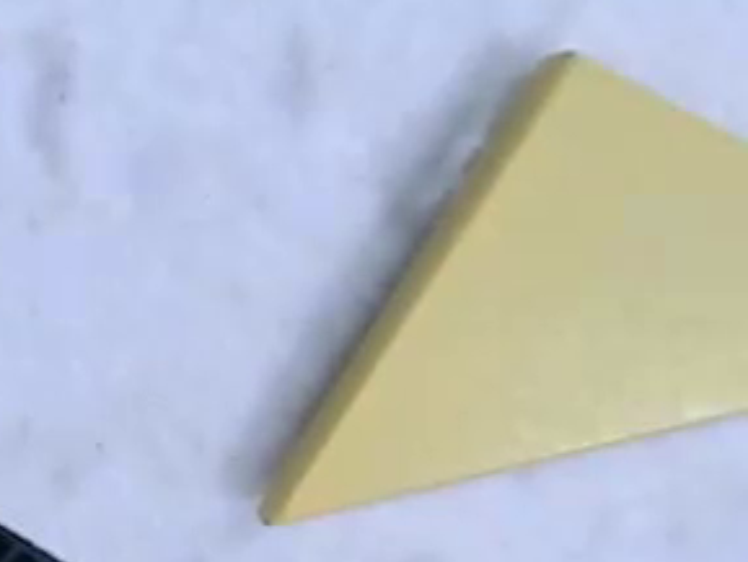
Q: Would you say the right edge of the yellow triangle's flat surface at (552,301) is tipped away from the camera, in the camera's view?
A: Yes.
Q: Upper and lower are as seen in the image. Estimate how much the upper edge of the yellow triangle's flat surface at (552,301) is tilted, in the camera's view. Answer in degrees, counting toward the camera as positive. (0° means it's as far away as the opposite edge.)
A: 10
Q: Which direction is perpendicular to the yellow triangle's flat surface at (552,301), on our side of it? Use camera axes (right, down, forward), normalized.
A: (0.26, 0.14, -0.95)
